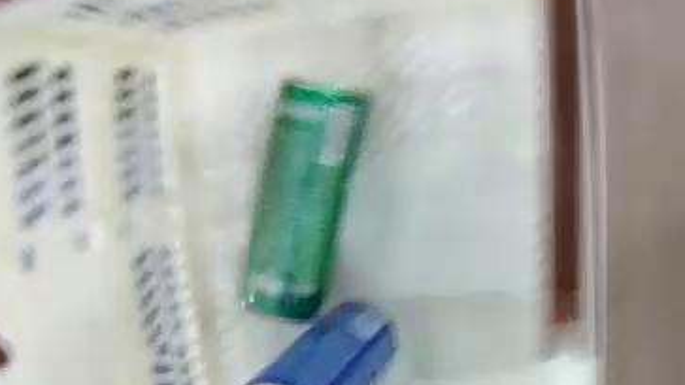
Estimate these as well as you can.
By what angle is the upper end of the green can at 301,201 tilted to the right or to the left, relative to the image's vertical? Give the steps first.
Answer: Ends: upper 325,85; lower 281,317
Result: To the right by 11°.
